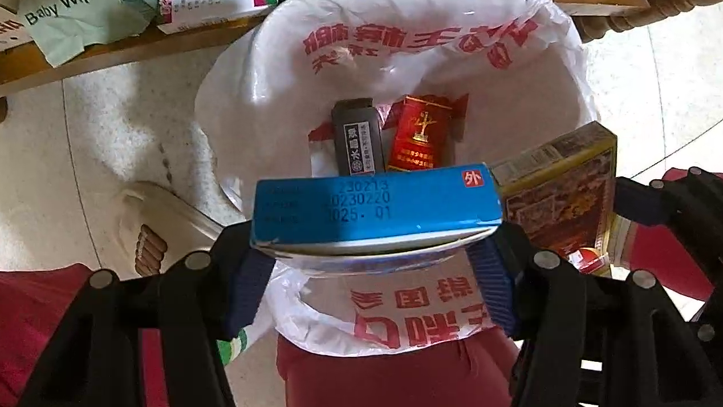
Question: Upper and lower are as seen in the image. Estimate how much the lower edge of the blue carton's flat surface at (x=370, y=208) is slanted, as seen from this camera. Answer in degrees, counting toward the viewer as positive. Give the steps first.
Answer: Normal (right, down, forward): x=-0.01, y=-0.31, z=-0.95
Result: 17

